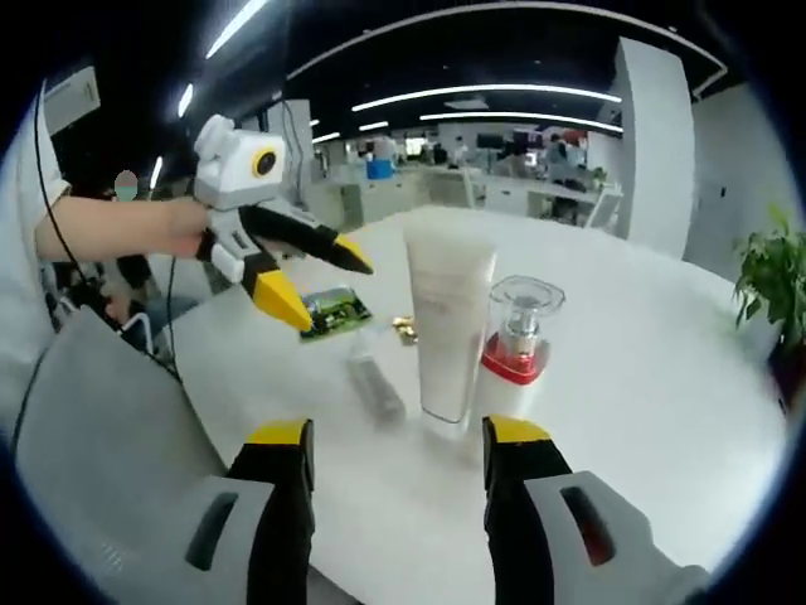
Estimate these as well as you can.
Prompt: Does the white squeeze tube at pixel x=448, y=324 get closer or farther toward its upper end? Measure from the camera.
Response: Closer

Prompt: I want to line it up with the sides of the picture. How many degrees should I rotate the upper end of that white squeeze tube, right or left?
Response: Turn it 2 degrees left

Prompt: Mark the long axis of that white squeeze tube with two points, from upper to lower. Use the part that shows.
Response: x=448, y=226 and x=442, y=422

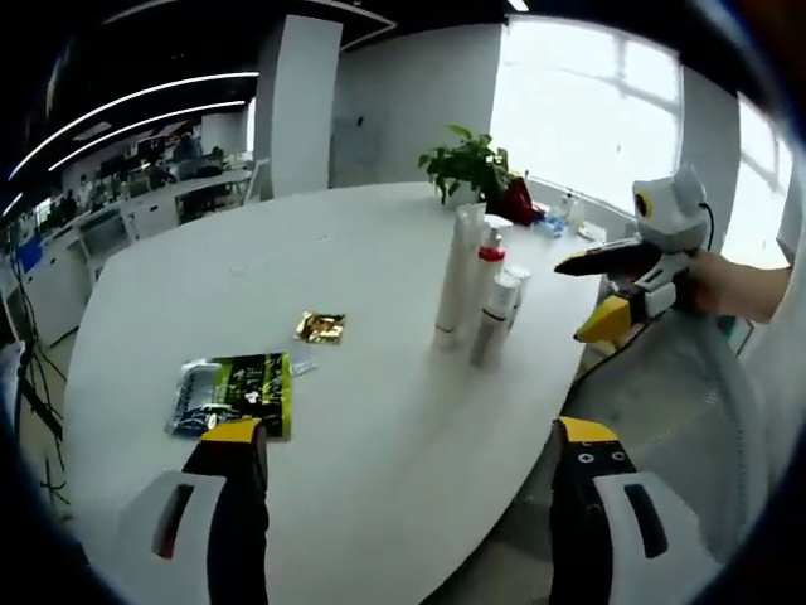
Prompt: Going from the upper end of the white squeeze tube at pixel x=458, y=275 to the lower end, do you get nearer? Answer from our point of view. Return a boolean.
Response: False

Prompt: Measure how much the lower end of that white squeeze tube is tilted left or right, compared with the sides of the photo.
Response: 12 degrees left

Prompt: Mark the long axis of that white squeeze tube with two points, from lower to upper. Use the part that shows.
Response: x=441, y=349 and x=473, y=201

